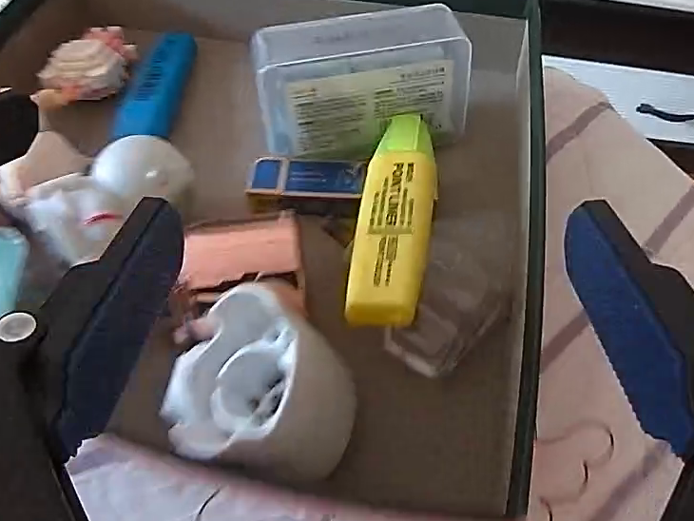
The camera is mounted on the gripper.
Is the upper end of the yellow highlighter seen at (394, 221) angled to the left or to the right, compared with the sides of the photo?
right

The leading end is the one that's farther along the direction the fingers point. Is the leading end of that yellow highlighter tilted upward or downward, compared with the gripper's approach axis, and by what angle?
up by 18°

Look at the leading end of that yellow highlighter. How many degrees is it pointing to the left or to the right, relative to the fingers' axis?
right by 10°

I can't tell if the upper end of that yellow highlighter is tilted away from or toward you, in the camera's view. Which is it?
away

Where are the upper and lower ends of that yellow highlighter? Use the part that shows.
(413, 113) and (374, 329)

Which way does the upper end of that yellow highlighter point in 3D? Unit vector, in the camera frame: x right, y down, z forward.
(0.19, -0.79, 0.58)

